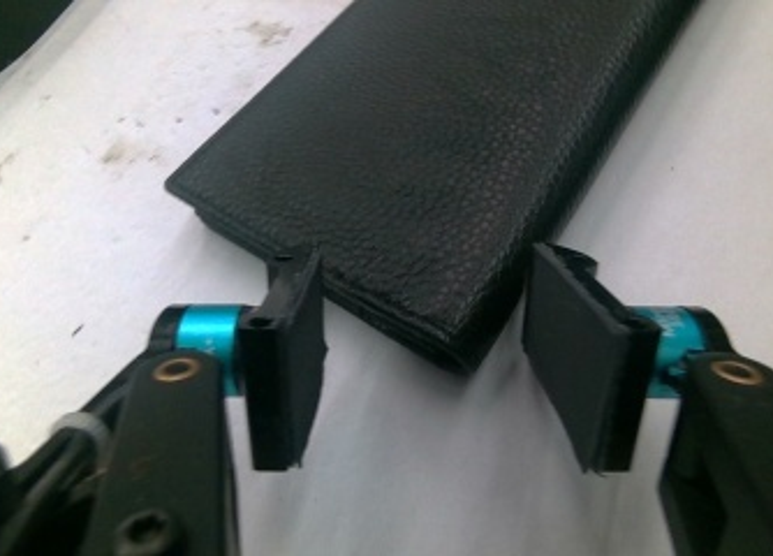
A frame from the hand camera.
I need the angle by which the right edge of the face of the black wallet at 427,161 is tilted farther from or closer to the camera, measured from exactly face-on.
Closer by 8°.
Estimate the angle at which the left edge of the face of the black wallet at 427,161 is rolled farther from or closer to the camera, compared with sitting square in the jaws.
Farther by 10°.
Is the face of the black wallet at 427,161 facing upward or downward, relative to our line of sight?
Up.
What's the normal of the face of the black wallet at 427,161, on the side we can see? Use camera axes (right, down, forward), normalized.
x=-0.17, y=-0.48, z=-0.86
